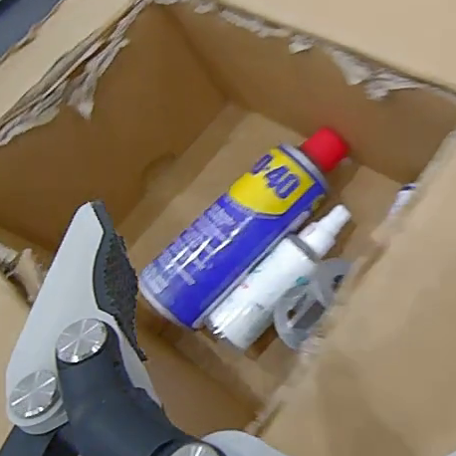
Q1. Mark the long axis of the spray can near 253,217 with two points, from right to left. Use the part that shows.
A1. 340,136 and 155,309

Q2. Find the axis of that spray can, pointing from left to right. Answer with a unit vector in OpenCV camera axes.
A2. x=0.71, y=-0.69, z=-0.11

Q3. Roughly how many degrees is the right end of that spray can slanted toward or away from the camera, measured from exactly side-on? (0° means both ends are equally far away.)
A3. 4° toward

